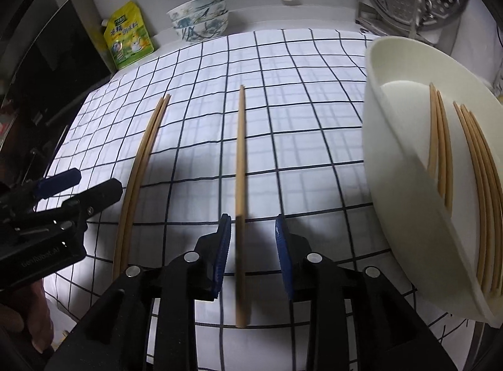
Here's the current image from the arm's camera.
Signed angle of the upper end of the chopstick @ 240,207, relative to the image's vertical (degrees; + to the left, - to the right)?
0
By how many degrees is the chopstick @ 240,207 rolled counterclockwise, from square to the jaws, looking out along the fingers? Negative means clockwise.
1
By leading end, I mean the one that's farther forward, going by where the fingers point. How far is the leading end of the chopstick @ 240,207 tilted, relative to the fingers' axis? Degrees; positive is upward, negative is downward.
46
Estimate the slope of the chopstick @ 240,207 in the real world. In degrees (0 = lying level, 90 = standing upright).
0 deg.
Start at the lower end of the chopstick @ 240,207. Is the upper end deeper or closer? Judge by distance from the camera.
Deeper.
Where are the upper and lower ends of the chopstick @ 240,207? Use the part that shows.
242,85 and 241,327
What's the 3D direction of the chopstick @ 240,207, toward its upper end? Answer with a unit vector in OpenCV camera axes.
(-0.01, -0.90, 0.44)
